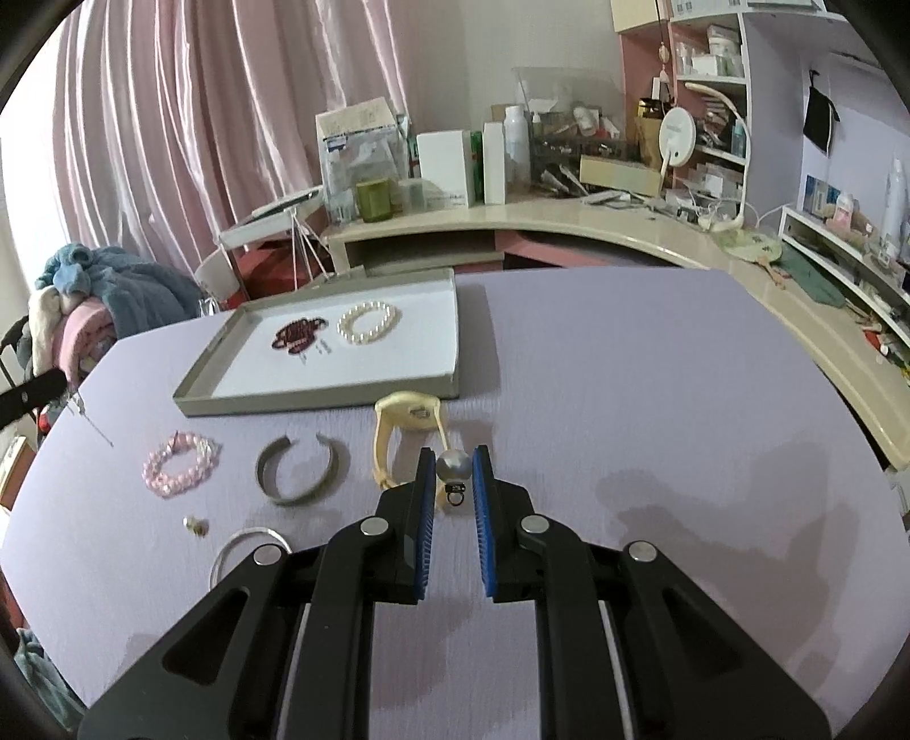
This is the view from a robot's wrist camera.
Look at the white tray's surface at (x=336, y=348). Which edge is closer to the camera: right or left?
Right
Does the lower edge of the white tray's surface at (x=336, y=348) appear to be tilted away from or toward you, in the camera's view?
Toward
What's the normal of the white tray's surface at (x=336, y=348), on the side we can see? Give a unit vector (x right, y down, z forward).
x=-0.11, y=-0.74, z=-0.66
